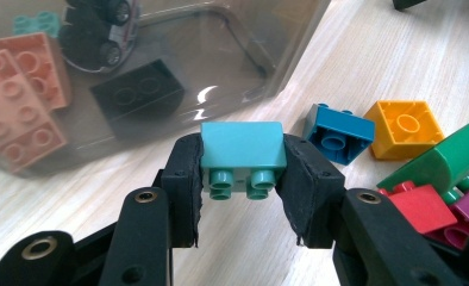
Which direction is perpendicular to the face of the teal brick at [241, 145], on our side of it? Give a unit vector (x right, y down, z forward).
[0.06, -0.48, -0.88]

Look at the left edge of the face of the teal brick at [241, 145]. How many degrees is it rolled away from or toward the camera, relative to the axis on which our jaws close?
toward by 1 deg

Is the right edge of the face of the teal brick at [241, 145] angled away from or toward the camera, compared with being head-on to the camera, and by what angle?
away by 6 deg

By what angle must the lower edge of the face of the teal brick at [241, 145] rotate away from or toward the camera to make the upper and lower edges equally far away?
turn it away from the camera by 28 deg

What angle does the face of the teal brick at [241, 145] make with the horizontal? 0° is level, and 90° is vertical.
1 deg

